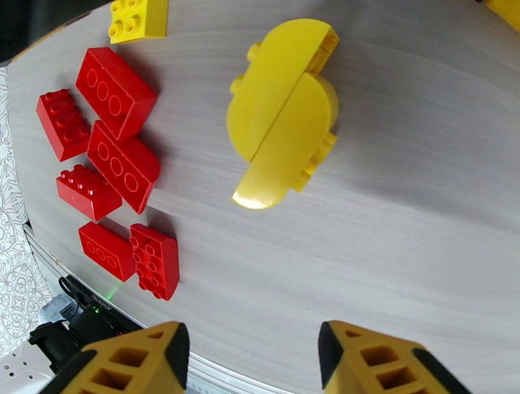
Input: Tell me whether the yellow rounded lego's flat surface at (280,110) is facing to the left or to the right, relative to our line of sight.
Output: Left
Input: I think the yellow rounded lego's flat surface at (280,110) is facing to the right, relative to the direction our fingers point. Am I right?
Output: No
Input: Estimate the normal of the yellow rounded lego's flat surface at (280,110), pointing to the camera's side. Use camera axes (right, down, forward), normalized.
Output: x=-0.37, y=0.39, z=-0.84
